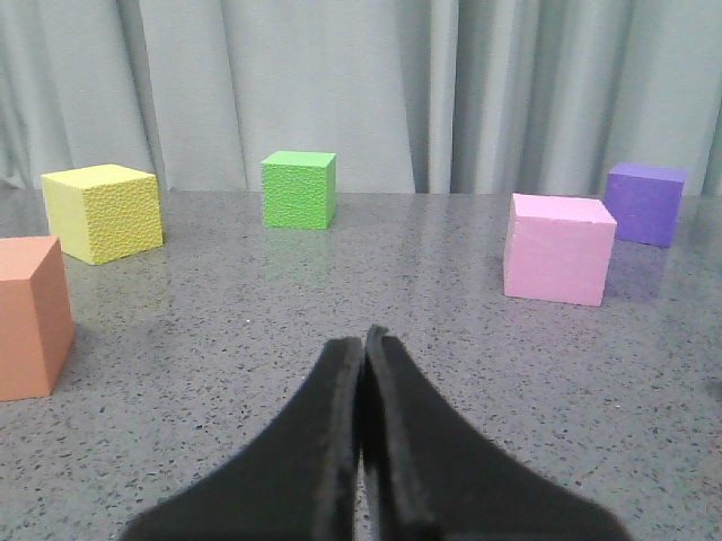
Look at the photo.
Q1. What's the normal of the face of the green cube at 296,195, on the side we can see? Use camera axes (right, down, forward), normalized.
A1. x=-0.09, y=0.40, z=-0.91

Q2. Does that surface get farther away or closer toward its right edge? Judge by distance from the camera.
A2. Closer.

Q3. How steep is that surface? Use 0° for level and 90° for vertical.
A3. 89 deg.

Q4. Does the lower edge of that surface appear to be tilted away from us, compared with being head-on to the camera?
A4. Yes.

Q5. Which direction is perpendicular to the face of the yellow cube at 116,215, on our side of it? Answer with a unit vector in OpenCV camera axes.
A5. x=0.79, y=0.26, z=-0.55

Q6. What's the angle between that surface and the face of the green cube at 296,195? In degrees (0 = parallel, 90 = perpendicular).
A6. 57 deg.

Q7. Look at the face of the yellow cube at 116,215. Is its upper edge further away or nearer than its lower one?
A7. Nearer.

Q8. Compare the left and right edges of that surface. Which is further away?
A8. The right edge.

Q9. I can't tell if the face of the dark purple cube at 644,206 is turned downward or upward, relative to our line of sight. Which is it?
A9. Downward.

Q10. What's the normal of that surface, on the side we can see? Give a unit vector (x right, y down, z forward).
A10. x=-0.53, y=0.32, z=-0.79

